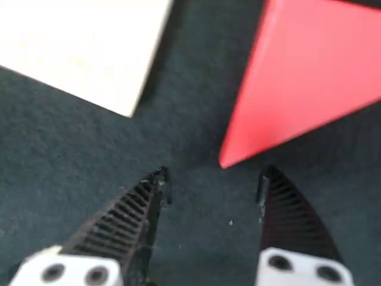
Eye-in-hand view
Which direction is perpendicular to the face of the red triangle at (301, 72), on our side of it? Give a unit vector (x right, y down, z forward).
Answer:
x=-0.07, y=0.48, z=-0.88
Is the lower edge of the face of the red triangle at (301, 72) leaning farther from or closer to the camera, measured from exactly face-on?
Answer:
farther
